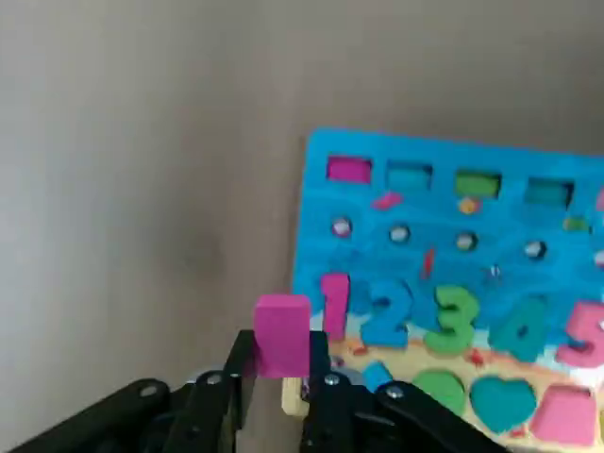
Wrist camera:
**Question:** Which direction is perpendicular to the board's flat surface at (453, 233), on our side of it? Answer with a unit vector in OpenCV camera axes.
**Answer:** [-0.07, 0.15, -0.99]

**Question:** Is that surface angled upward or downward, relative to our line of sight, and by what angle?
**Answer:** Down by 10°.

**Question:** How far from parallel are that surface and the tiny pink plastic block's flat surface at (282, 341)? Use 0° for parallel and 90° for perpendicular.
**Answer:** 3°.

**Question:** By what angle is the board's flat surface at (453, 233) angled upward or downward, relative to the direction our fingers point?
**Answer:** Down by 2°.

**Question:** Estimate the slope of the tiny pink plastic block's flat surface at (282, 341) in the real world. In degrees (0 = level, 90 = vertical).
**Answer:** 4°.

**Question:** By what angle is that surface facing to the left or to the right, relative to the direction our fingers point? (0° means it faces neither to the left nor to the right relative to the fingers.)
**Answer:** 0°.

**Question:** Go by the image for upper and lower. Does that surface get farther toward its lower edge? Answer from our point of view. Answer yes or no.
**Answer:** Yes.

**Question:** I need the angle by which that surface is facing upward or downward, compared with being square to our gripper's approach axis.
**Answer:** Down by 1°.

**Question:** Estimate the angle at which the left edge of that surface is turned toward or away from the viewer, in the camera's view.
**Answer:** Away by 4°.

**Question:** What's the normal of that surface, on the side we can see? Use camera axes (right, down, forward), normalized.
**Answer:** [-0.02, 0.13, -0.99]

